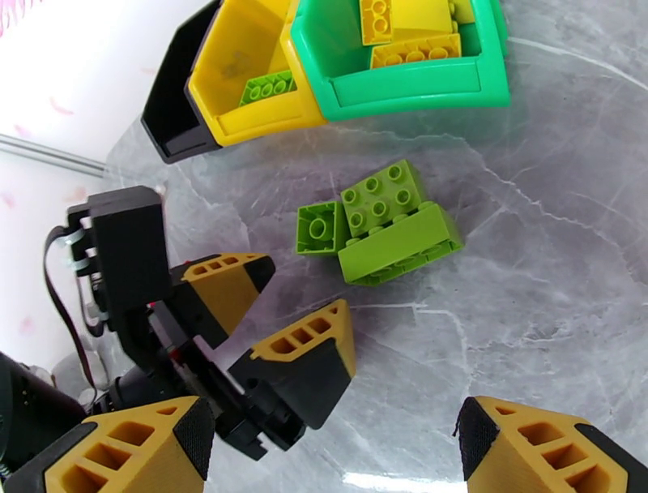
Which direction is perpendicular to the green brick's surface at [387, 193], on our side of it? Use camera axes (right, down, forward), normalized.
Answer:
[-0.59, -0.17, -0.79]
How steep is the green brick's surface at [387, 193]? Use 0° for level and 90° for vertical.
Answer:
1°
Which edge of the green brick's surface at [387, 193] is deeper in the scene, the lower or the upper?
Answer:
upper
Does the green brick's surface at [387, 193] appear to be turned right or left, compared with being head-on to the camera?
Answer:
left
